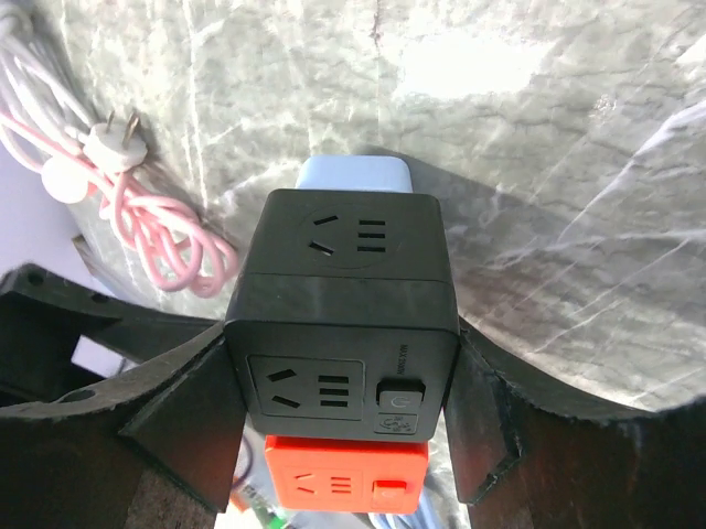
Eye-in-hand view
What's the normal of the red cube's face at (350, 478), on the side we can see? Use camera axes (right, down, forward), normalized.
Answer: [-0.07, 0.65, -0.76]
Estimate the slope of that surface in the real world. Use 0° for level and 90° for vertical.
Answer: 35°
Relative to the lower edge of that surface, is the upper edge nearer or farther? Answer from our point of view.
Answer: nearer
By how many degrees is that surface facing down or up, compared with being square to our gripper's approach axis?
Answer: 10° up
